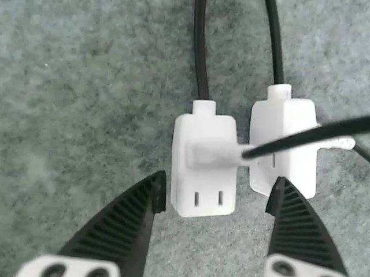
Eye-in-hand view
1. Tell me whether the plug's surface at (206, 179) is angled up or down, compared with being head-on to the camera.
Down
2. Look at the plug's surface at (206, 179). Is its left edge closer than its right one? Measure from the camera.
Yes
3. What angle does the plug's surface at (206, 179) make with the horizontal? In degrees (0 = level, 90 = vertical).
2°
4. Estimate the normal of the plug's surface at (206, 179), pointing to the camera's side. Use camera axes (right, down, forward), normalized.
x=0.19, y=0.12, z=-0.97
